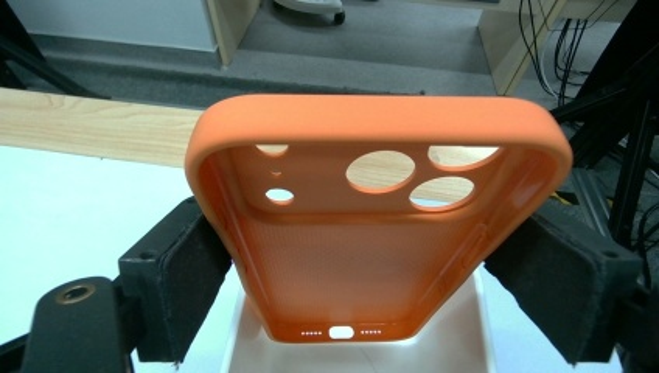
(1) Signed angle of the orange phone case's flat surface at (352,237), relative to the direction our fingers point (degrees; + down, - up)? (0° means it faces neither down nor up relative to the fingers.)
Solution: 31
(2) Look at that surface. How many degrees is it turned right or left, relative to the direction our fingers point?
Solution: right by 1°
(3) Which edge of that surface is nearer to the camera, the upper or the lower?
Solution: the upper edge
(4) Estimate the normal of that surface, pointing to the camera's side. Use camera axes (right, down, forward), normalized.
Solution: x=0.01, y=0.76, z=-0.65
